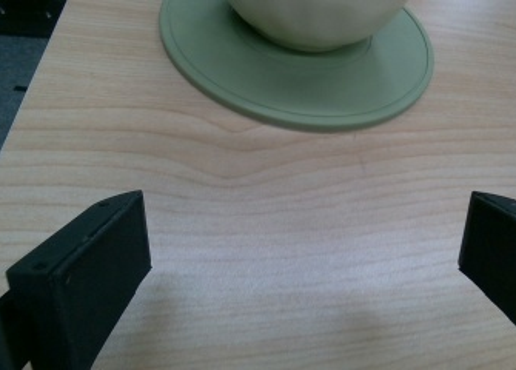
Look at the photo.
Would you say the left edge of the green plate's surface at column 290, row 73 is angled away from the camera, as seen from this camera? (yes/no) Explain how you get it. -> Normal (right, down, forward): [0.10, -0.52, -0.85]
Result: no
